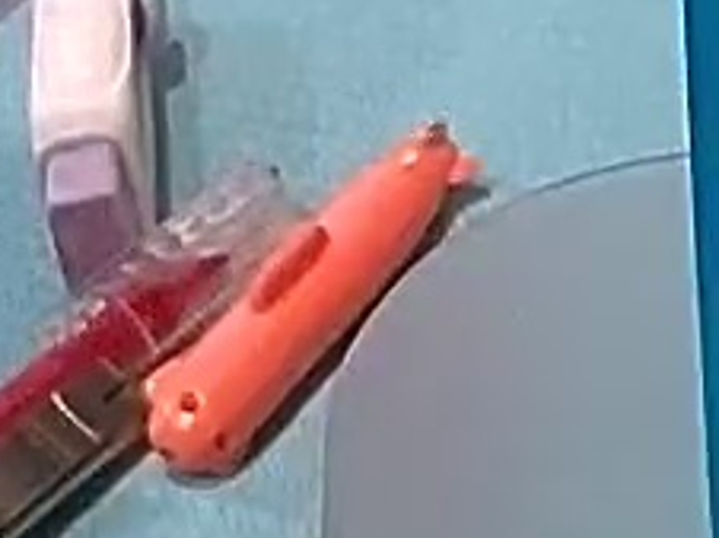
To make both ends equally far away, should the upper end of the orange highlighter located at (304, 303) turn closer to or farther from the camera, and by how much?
turn it 34° closer to the camera
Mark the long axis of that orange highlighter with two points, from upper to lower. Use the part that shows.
(453, 140) and (157, 468)
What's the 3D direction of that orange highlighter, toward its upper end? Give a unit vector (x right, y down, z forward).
(0.55, -0.60, 0.57)
